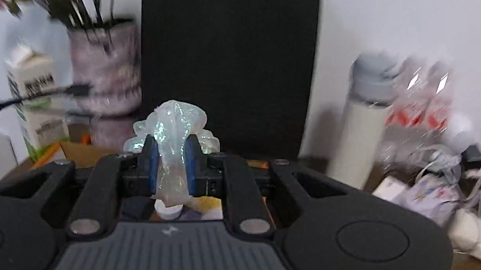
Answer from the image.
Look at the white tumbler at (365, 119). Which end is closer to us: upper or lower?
upper

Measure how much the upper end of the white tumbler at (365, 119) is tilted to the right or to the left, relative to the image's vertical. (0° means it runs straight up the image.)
14° right

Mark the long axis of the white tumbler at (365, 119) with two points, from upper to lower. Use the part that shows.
(378, 53) and (345, 184)

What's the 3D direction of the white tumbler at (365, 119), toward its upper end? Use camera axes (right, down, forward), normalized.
x=0.07, y=-0.86, z=-0.50

